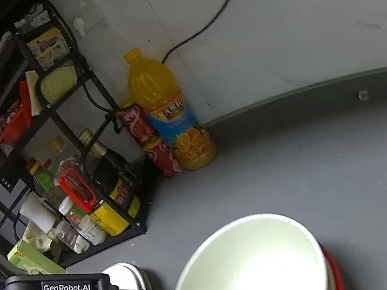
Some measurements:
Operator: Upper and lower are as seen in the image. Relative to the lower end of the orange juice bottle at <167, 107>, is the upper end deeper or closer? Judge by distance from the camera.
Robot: Closer.
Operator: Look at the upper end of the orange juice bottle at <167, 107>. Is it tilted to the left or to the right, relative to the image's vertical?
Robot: To the left.
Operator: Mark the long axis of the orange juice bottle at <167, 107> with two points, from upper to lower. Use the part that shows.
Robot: <131, 49> and <205, 166>
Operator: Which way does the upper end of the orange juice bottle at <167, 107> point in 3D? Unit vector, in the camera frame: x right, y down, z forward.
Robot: x=-0.53, y=-0.78, z=-0.33
